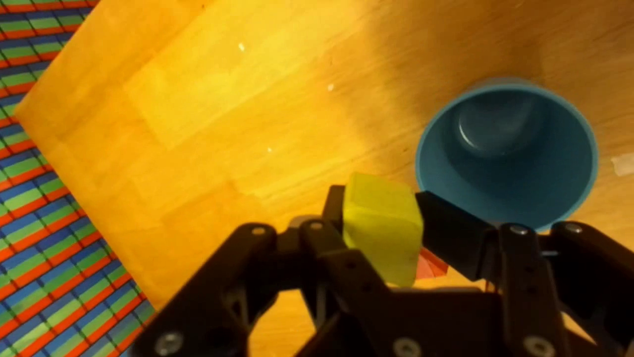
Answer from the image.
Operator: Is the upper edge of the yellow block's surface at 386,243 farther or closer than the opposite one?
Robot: closer
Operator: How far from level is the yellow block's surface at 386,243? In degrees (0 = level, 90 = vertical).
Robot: 21 degrees
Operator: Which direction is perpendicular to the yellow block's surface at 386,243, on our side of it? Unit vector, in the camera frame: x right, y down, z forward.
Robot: (-0.09, 0.30, -0.95)
